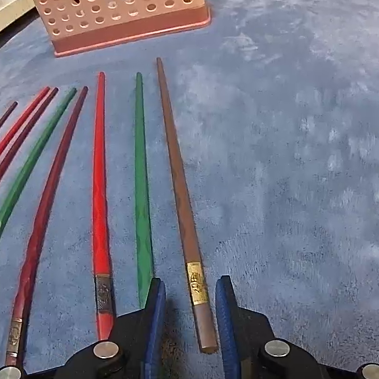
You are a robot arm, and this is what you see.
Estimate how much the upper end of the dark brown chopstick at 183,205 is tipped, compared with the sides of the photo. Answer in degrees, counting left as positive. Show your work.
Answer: Ends: upper 158,57; lower 209,353
Result: 10
